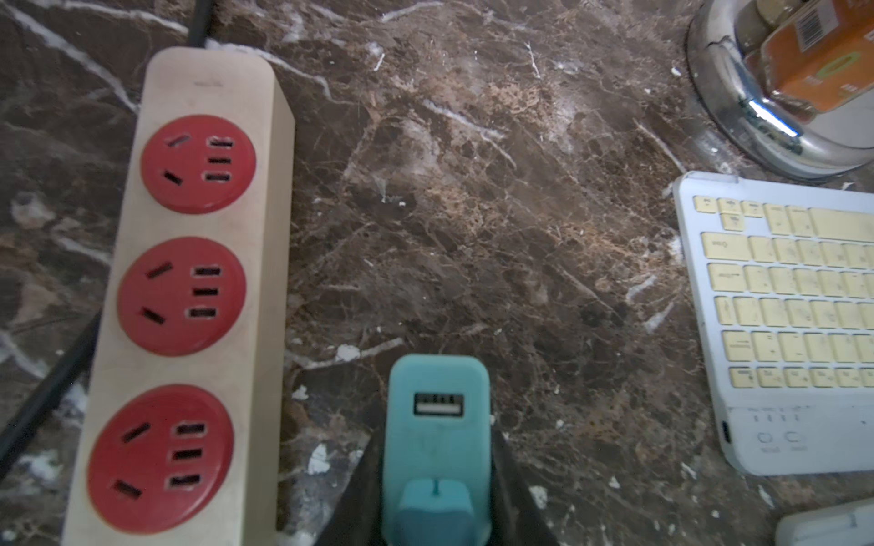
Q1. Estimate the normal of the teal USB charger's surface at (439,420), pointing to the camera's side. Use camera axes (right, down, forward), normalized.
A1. [0.00, -0.31, -0.95]

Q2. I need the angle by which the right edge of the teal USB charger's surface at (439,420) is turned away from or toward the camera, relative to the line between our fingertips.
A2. 0°

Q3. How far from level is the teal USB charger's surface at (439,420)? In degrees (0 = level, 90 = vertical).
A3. 10°

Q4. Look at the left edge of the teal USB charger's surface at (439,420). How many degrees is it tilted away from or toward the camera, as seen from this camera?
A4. 0°

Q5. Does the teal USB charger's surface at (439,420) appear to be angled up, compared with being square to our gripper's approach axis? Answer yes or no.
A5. yes

